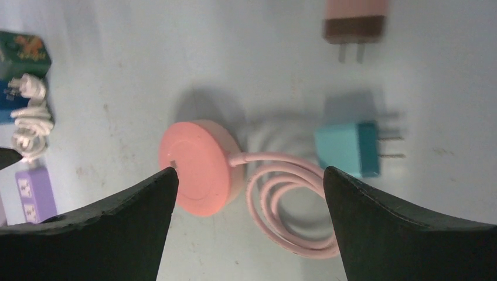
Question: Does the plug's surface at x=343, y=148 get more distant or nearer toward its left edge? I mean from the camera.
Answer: more distant

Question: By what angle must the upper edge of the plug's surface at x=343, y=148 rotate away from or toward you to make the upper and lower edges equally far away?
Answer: turn it 11 deg away from me

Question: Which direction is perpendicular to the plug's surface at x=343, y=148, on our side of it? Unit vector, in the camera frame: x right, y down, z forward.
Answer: (-0.56, 0.16, -0.81)

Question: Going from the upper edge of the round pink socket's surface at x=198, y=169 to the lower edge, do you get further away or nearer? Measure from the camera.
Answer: further away

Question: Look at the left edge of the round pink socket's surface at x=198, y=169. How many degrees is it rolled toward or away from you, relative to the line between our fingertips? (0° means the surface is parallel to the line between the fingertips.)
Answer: 31 deg away

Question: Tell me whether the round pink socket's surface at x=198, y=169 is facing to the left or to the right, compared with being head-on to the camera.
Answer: left

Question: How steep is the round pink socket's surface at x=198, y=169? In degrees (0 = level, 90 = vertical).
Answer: 4 deg

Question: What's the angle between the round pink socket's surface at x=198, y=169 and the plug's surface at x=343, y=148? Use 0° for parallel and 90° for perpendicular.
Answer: 3 deg

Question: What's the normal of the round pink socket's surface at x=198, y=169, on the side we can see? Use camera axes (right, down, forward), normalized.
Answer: (-0.53, 0.20, -0.82)

